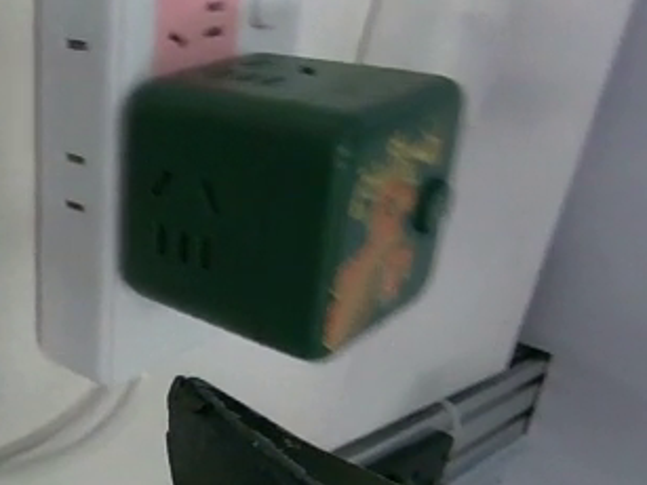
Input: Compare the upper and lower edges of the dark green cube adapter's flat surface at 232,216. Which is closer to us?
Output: upper
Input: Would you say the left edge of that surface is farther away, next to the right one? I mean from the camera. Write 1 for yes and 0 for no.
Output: 1
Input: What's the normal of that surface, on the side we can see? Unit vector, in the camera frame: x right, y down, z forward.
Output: x=-0.49, y=0.26, z=-0.83
